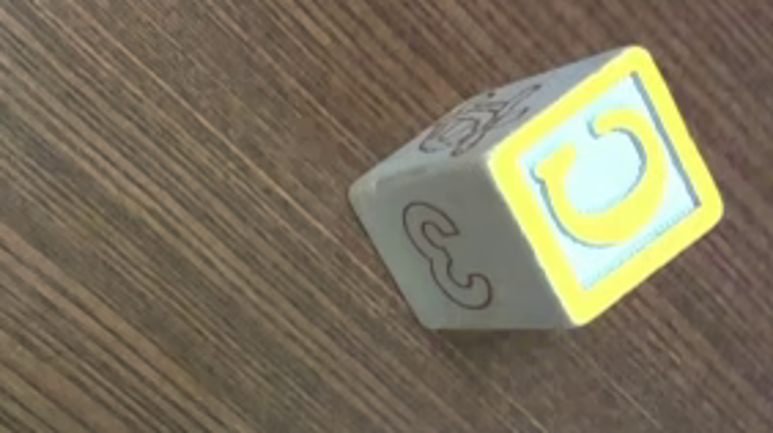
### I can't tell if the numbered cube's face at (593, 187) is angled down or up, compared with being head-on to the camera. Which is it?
Up.

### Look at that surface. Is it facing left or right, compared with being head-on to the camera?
Right.

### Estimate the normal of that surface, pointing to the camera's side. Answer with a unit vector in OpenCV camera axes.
x=0.54, y=-0.15, z=-0.83

